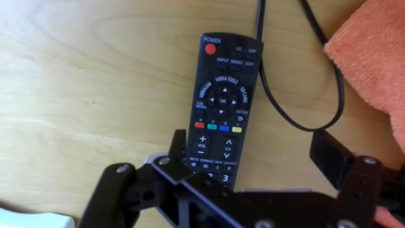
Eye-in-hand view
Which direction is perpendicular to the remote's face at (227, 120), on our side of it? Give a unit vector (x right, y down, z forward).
x=0.02, y=0.27, z=-0.96

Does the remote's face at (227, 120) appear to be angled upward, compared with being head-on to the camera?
No

